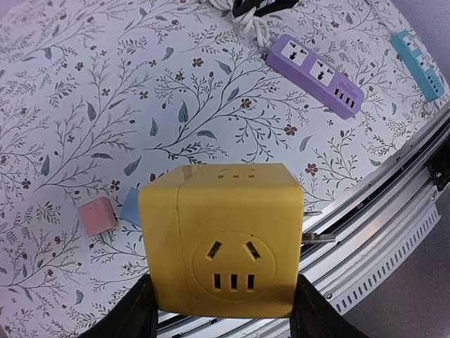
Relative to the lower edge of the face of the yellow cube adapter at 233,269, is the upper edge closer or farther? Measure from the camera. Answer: Closer.
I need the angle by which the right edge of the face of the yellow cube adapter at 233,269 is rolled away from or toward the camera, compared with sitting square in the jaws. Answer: 5 deg toward the camera.
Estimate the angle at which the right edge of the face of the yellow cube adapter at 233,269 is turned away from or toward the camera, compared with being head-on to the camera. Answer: 4 deg toward the camera.
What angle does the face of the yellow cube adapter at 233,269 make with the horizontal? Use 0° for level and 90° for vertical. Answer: 19 deg.
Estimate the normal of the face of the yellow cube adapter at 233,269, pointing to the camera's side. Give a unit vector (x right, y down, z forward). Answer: [-0.09, 0.15, -0.98]
